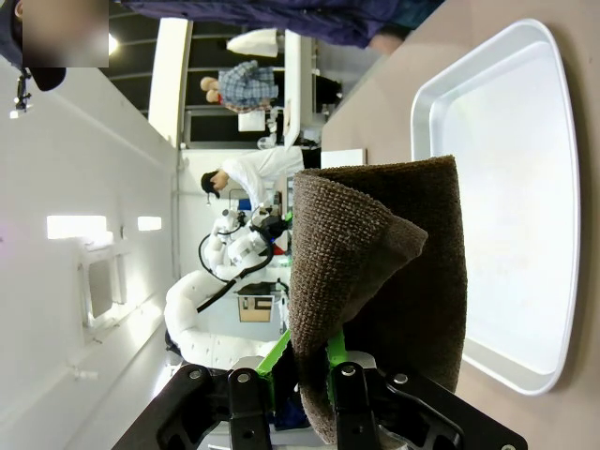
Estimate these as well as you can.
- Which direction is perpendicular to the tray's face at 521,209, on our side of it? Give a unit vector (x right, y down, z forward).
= (-0.99, 0.01, -0.14)
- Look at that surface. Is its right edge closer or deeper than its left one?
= Closer
